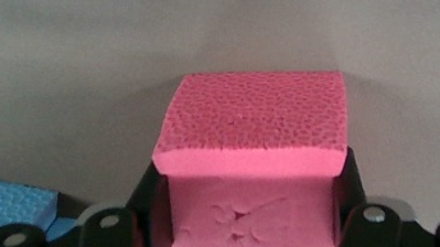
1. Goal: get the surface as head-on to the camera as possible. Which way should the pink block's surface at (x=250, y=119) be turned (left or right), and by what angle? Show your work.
Normal (right, down, forward): (-0.05, -0.88, -0.46)
Result: turn it right by 4°
